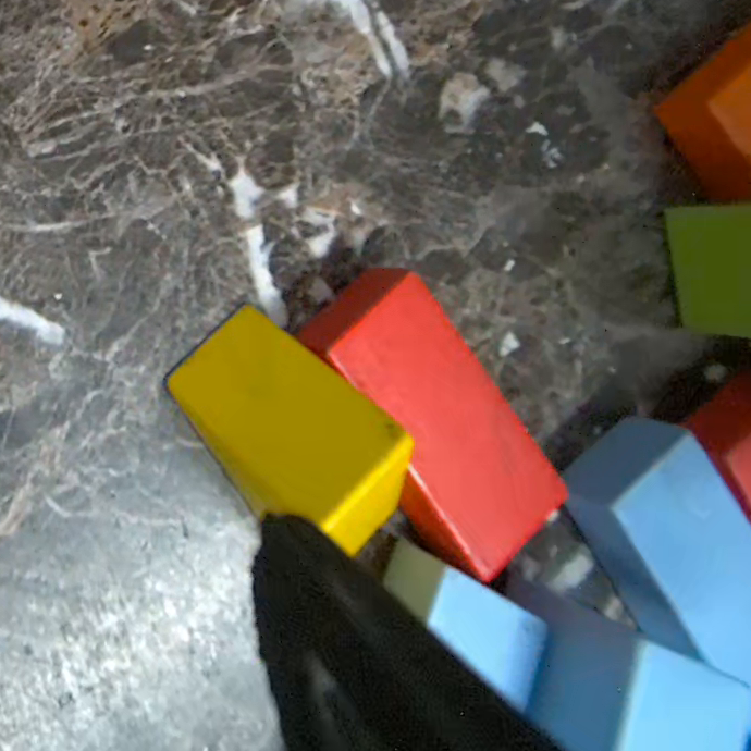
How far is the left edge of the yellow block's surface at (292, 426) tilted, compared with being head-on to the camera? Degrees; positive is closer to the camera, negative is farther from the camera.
1
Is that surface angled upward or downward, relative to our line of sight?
up
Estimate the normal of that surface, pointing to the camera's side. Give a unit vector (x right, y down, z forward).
[0.09, -0.45, -0.89]
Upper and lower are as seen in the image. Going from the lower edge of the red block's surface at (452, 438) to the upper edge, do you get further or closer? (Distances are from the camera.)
closer
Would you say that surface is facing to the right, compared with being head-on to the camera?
yes
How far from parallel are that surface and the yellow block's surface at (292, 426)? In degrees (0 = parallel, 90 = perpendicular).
46°
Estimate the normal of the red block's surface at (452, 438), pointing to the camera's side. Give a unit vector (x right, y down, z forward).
[0.62, 0.11, -0.78]
